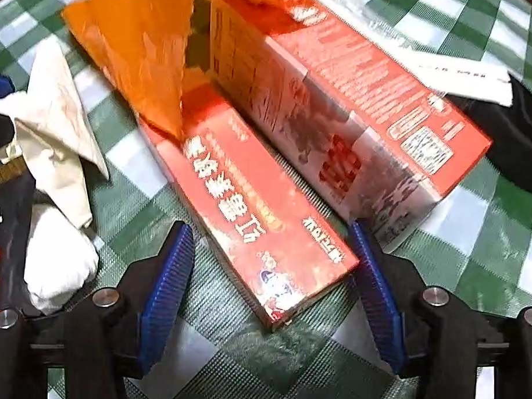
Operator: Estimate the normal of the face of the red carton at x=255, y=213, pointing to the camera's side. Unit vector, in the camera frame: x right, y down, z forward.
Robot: [0.00, -0.41, -0.91]
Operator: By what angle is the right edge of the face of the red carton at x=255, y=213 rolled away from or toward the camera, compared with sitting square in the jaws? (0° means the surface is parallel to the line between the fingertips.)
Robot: 0°
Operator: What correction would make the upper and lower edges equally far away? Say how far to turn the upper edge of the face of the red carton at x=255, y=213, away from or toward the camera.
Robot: Turn it toward the camera by 22°
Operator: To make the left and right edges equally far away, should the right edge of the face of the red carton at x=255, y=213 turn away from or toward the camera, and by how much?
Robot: Turn it away from the camera by 2°
